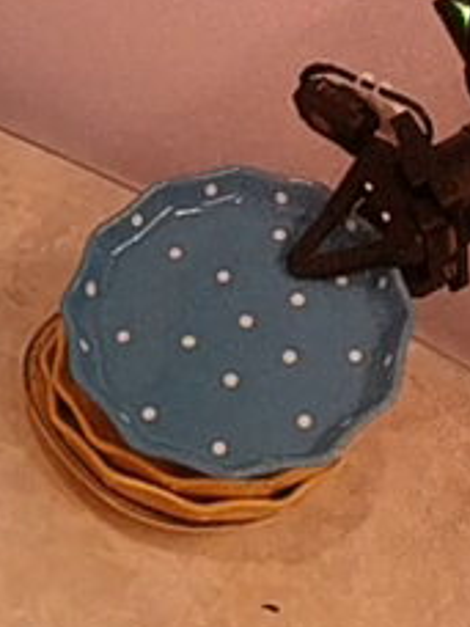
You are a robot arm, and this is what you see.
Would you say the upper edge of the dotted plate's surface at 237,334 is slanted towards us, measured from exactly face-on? Nope.
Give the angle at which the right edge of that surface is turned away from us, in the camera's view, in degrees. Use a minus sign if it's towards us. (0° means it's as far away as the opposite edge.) 0
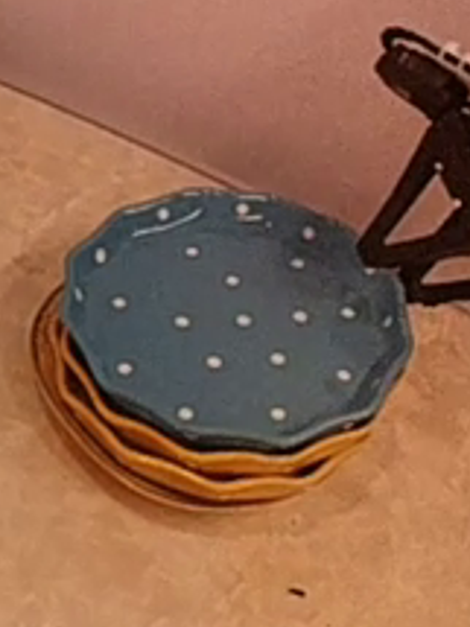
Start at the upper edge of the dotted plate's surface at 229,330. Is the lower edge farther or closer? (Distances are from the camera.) Closer.
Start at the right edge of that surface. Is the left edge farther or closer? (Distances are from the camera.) Closer.
